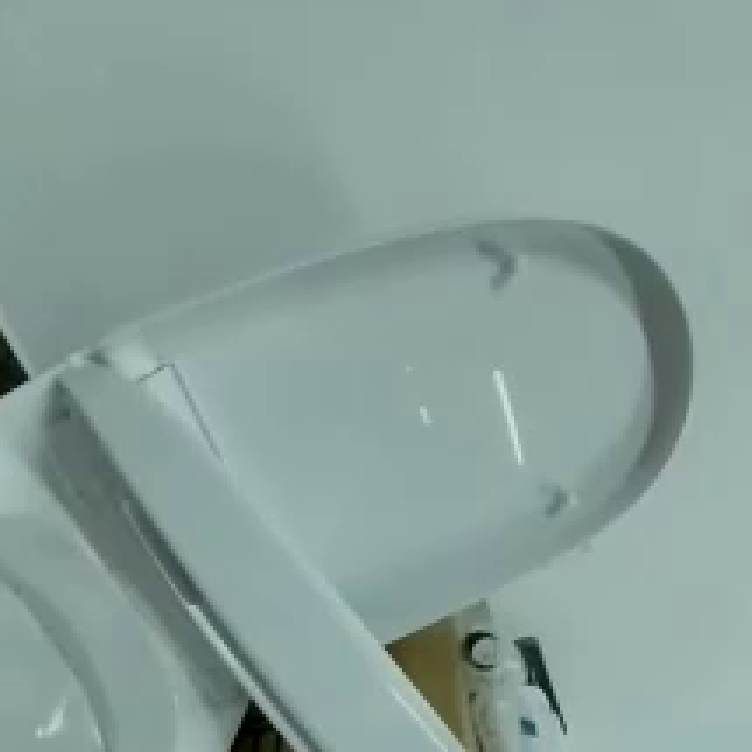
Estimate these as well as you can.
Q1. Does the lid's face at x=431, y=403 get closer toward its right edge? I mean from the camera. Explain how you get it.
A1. Normal (right, down, forward): [0.09, 0.19, -0.98]
Result: No.

